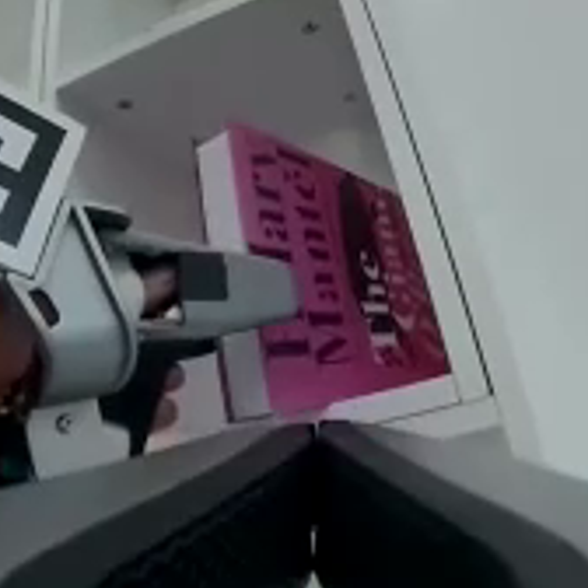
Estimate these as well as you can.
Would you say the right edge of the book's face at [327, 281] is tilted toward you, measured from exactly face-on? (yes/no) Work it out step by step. Normal (right, down, forward): [0.71, -0.29, -0.64]
Result: no
